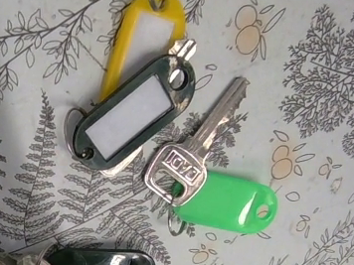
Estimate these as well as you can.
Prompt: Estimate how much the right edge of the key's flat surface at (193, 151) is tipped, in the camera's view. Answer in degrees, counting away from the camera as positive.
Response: 30

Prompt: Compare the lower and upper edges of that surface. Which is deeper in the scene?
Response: lower

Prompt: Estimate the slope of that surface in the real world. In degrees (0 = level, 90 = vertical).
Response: 8 deg

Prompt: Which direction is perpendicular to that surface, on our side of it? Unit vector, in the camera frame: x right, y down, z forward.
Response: [0.47, 0.11, -0.88]

